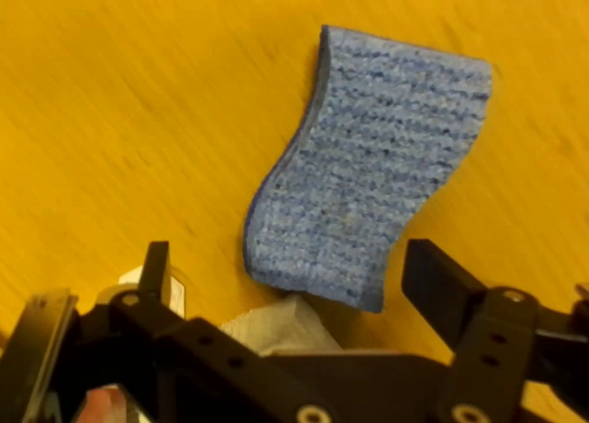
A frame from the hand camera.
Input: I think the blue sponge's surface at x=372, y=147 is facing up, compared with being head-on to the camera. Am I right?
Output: No
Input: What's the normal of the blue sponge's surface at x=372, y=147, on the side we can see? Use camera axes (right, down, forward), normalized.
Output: [0.01, 0.38, -0.92]
